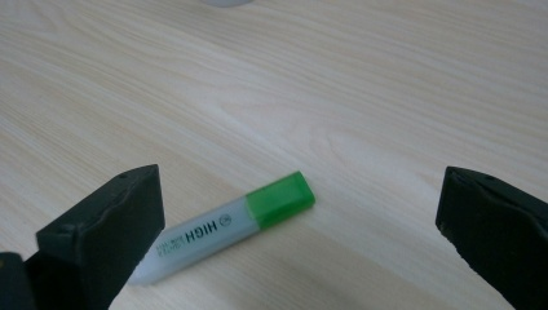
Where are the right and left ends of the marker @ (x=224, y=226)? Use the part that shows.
(x=308, y=186) and (x=124, y=274)
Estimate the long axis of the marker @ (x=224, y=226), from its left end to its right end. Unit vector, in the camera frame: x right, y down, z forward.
(0.89, -0.39, 0.21)
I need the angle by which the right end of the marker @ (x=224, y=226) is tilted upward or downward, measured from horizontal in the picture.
up by 25 deg
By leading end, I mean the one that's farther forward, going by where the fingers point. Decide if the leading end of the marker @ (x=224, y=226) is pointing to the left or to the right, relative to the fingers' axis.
right
